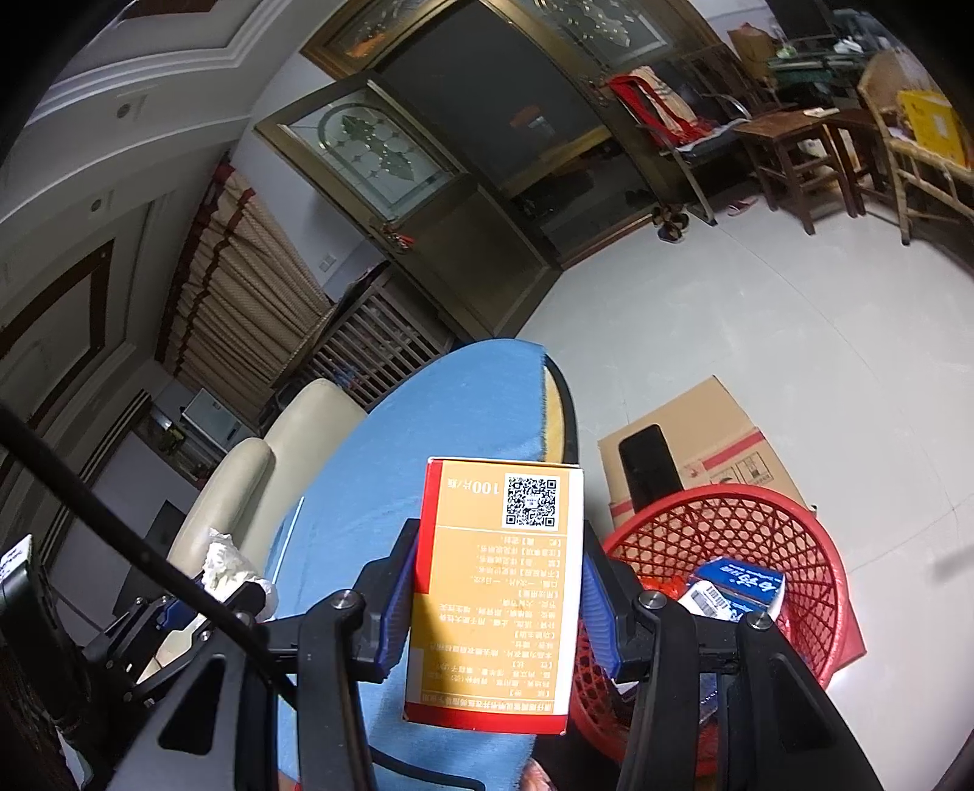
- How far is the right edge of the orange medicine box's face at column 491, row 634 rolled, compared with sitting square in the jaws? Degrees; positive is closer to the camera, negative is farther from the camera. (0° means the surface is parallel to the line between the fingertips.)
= 3
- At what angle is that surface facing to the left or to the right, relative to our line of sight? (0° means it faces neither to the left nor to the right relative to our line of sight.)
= Left by 3 degrees
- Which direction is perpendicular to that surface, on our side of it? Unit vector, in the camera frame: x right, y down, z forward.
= [-0.06, -0.53, -0.85]
